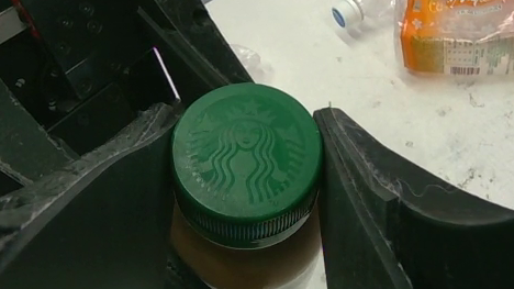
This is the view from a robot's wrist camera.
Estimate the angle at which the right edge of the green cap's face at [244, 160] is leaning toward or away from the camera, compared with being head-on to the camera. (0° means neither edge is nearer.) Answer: toward by 2°
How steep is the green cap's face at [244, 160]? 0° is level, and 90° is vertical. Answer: 20°
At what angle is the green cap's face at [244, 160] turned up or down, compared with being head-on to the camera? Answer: up by 26°
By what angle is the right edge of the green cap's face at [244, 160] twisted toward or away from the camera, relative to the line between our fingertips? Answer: toward by 1°
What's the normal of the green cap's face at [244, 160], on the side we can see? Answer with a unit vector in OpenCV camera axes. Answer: (-0.01, -0.46, -0.89)
